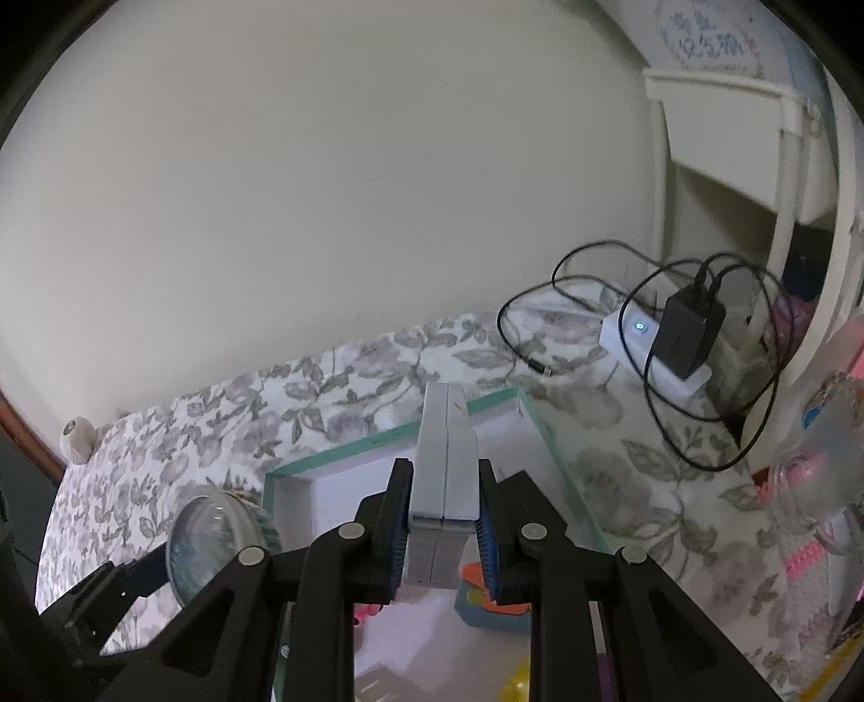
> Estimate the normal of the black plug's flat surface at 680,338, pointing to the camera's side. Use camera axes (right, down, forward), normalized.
(-0.86, 0.47, -0.19)
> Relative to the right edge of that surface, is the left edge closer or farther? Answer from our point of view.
farther
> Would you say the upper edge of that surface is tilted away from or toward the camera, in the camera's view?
toward
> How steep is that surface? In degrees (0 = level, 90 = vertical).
89 degrees
